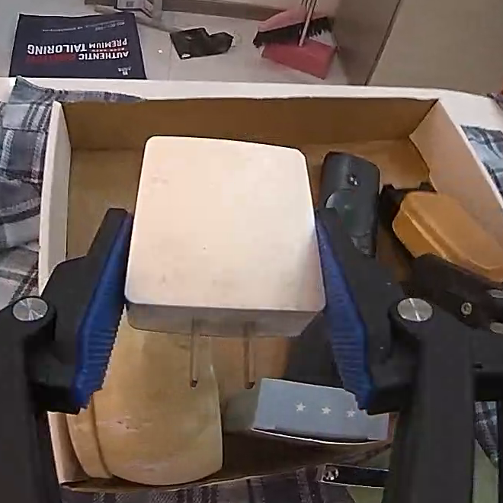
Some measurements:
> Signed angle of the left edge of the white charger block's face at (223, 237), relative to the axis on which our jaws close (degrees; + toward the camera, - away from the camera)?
6
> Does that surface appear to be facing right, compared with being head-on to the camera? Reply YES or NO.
YES
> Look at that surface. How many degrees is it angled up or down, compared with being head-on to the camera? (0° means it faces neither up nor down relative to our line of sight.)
25 deg up
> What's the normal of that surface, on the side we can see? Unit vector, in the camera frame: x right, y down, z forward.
[0.18, -0.40, -0.90]
